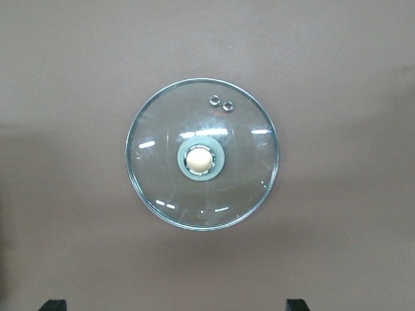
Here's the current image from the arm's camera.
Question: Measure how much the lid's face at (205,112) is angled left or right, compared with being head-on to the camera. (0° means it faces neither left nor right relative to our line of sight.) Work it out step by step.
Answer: Normal (right, down, forward): x=-0.04, y=0.11, z=-0.99
Result: left by 2 deg

